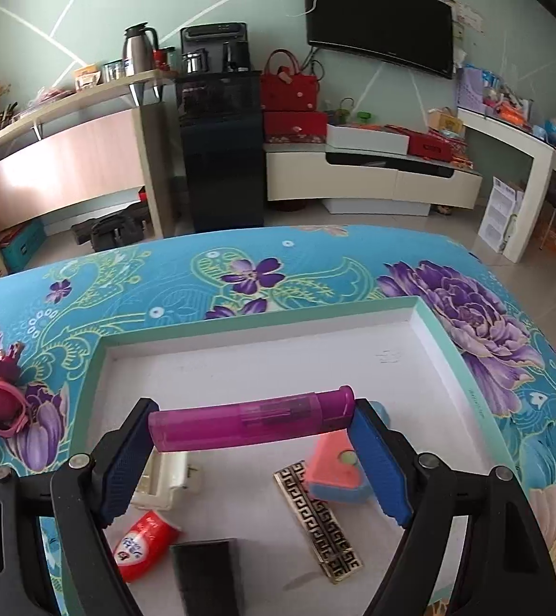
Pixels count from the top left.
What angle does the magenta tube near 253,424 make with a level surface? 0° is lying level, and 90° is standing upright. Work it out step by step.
Ends: right 355,404; left 149,436
Axis, left to right (right, down, forward): x=0.97, y=-0.13, z=0.18
Up: x=0.01, y=-0.72, z=-0.70
Result: 1 degree
